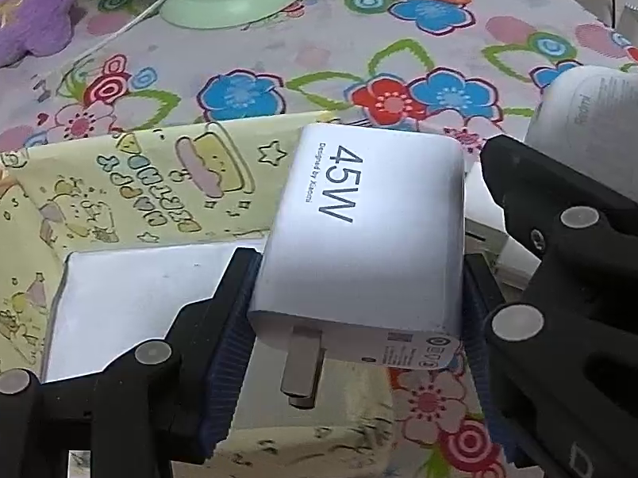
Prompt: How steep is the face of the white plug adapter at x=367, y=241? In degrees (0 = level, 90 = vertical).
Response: 6 degrees

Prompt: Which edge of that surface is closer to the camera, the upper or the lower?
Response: lower

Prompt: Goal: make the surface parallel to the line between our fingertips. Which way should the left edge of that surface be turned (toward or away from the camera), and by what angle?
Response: turn it toward the camera by 1 degree

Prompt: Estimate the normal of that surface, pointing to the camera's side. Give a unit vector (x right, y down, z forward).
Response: [-0.06, -0.46, -0.88]

